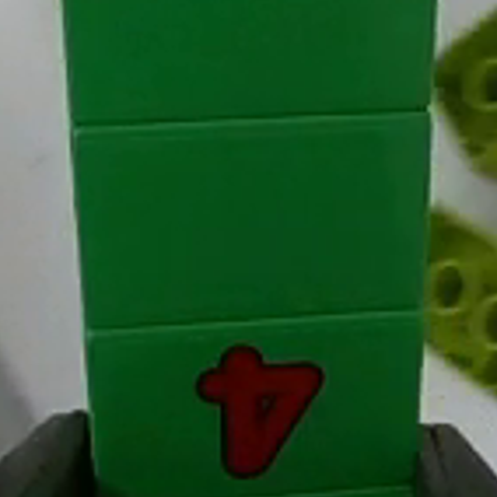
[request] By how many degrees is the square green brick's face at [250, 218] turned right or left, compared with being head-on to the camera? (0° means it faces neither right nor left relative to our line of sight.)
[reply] Right by 5°.
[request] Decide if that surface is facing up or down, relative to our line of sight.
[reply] Down.
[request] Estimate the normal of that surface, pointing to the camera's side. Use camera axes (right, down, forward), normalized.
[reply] [0.07, 0.53, -0.84]
